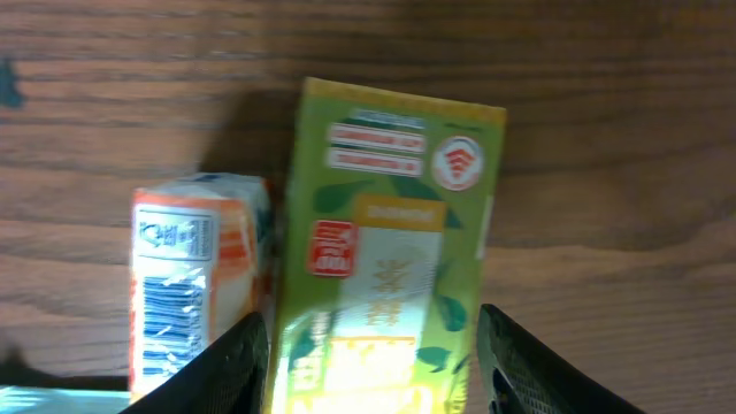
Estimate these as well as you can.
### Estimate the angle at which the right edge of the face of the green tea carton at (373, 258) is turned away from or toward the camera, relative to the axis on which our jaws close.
away by 11°

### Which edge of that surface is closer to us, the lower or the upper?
upper

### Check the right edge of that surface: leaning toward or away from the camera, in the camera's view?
away

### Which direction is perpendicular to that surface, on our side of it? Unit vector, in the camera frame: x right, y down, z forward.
x=0.20, y=0.20, z=-0.96

